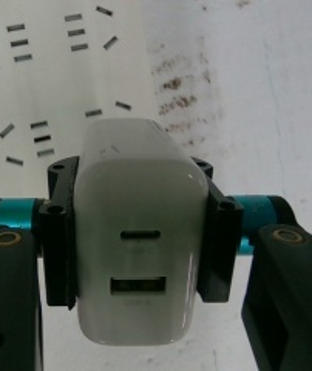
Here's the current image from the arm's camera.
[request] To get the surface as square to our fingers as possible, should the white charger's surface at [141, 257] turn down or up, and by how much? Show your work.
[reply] Normal (right, down, forward): x=0.22, y=0.28, z=-0.93
Fingers: x=-0.18, y=-0.31, z=0.93
Result: Turn it 2 degrees down.
